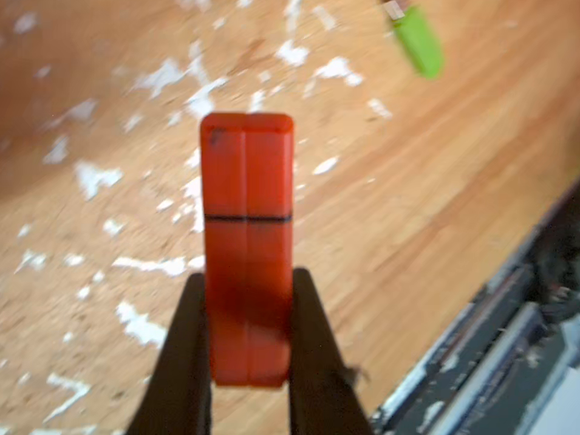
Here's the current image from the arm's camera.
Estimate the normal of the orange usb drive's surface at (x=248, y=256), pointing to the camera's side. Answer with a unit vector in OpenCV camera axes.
x=0.08, y=0.47, z=-0.88

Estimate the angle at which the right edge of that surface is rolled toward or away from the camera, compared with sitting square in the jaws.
0°.

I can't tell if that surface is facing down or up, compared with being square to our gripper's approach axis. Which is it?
Up.

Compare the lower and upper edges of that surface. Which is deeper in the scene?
Lower.

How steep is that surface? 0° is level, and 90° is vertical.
31°.

